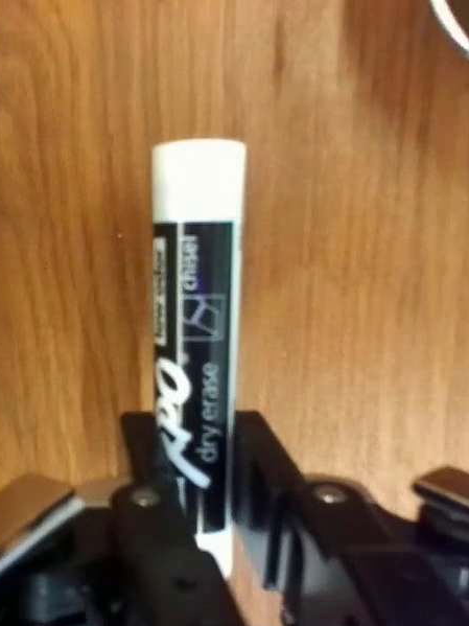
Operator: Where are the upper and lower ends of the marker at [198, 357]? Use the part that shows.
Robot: [197, 139] and [199, 573]
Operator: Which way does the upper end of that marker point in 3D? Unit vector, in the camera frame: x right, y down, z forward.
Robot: x=0.00, y=-0.98, z=-0.18
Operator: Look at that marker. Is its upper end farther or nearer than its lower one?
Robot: nearer
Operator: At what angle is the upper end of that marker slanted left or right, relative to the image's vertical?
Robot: 0°
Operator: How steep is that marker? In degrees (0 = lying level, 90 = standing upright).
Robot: 0°
